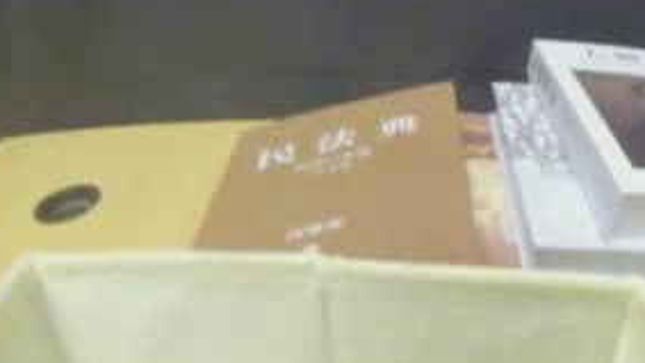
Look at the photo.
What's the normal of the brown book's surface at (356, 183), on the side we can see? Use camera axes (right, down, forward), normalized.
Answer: [-0.30, -0.85, -0.44]
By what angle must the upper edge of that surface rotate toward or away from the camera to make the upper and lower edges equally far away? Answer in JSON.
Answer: {"turn": "toward", "degrees": 61}
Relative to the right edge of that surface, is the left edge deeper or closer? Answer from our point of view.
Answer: deeper
